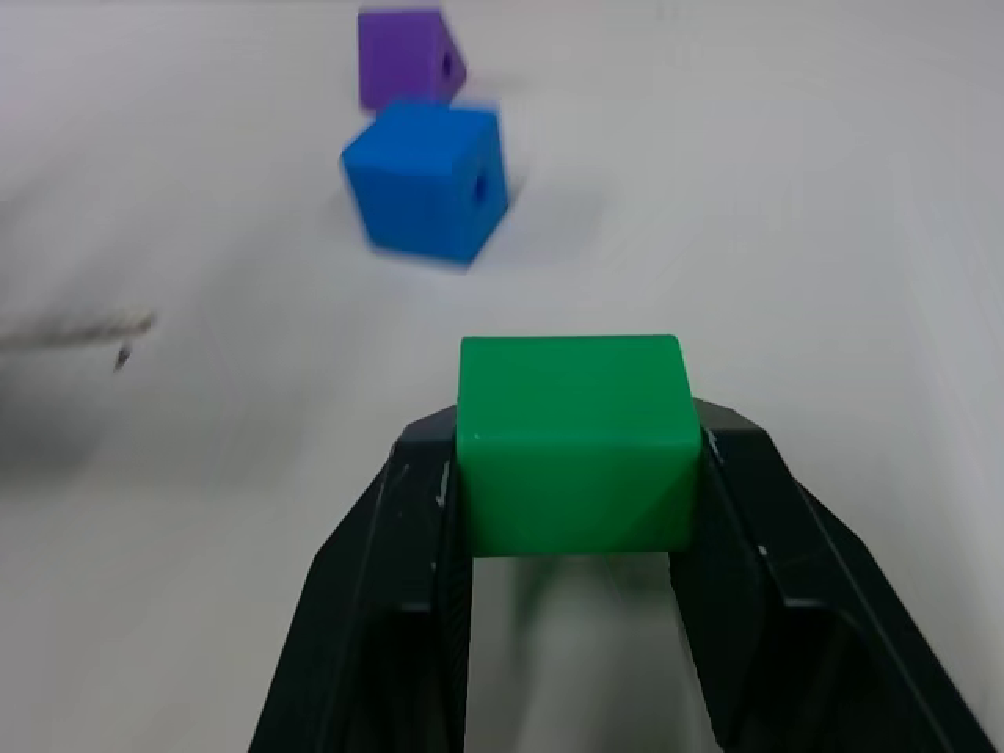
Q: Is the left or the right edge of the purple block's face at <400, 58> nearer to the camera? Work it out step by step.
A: Normal (right, down, forward): [-0.16, 0.53, -0.83]
Result: the right edge
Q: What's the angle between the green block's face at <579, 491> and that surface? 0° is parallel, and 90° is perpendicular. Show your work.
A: Normal (right, down, forward): [-0.04, 0.49, -0.87]
Other normal: [-0.16, 0.53, -0.83]
Result: 8 deg
